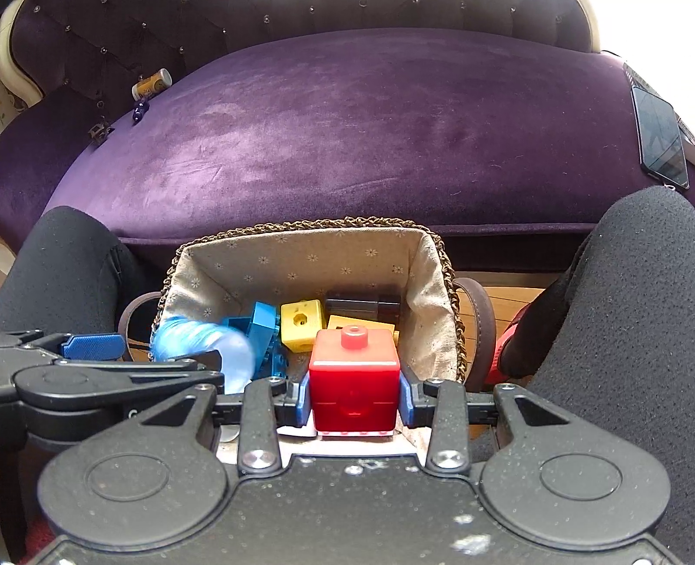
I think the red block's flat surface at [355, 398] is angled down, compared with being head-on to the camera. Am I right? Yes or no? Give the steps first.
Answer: Normal (right, down, forward): [-0.02, 0.26, -0.96]
Result: yes
